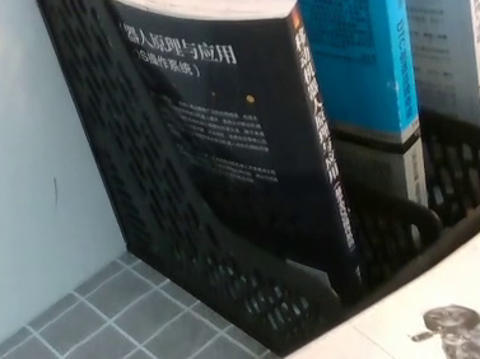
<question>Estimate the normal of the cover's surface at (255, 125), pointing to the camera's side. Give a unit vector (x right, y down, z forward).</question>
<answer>(-0.49, 0.72, -0.50)</answer>
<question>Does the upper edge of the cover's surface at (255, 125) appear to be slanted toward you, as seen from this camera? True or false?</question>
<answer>True</answer>
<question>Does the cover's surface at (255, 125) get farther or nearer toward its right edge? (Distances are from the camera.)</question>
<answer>Nearer</answer>
